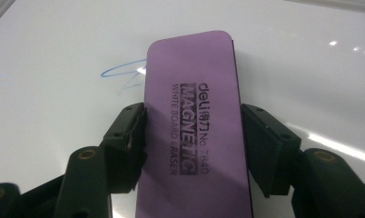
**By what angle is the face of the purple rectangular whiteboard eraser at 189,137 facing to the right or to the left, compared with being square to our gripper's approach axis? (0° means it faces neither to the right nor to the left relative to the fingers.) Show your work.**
Normal (right, down, forward): [-0.21, -0.32, -0.93]
Fingers: [-0.05, -0.31, 0.95]
Result: Left by 19°.

